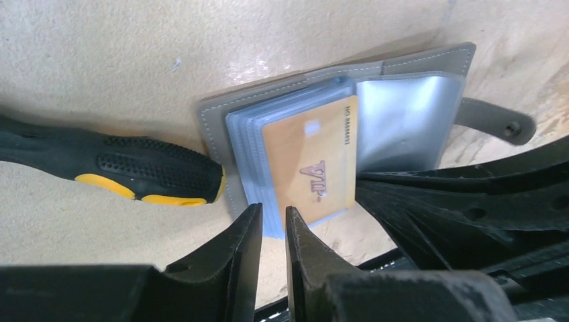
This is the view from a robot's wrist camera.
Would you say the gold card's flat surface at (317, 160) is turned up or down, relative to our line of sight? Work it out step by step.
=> Normal (right, down, forward): (0.35, 0.55, -0.76)
Result: down
